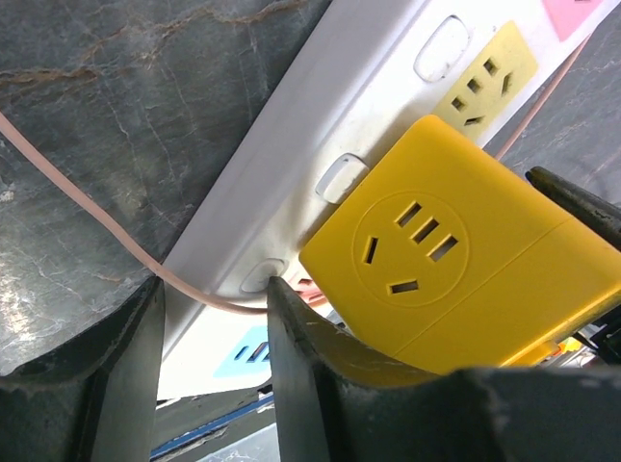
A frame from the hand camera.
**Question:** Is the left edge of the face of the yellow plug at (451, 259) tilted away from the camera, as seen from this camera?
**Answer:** Yes.

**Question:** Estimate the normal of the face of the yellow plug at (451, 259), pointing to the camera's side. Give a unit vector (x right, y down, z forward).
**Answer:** [-0.54, -0.11, -0.83]

